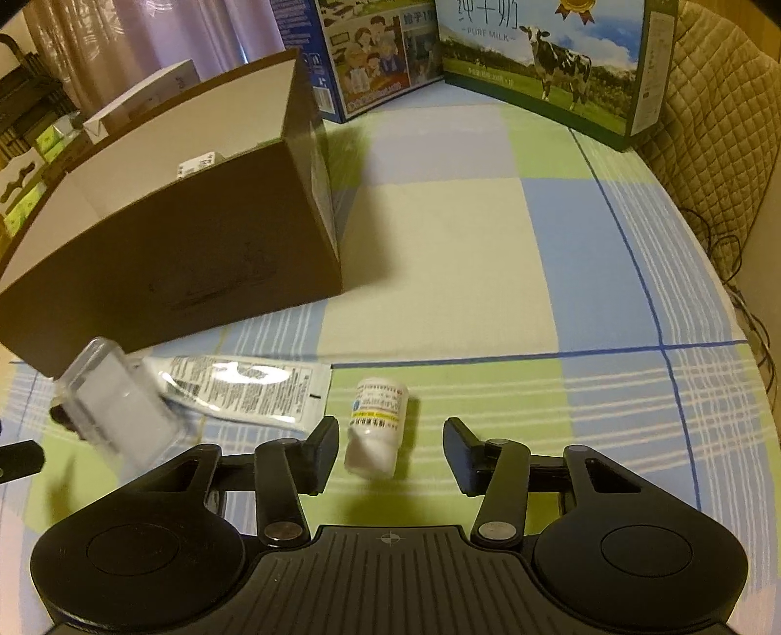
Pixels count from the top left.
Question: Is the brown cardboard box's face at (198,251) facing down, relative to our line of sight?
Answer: yes

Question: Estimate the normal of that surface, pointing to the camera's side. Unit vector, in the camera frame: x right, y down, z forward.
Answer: x=0.18, y=0.81, z=-0.57

